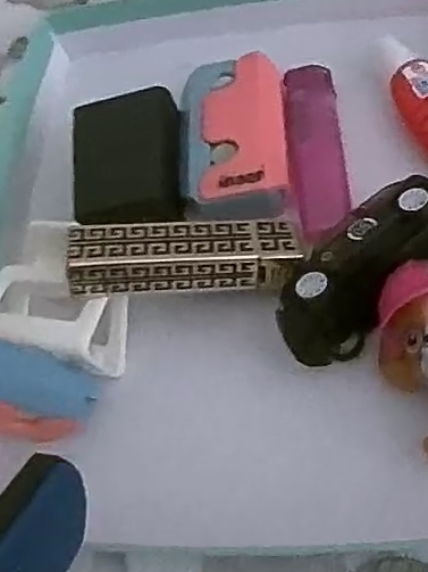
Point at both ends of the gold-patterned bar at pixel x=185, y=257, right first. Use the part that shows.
x=304, y=254 and x=66, y=260
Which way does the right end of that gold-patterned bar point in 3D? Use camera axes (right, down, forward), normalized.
(1.00, -0.03, 0.06)
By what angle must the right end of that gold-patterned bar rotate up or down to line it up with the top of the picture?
Turn it 1 degree down
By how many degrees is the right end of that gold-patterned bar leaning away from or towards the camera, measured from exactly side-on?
1 degree away
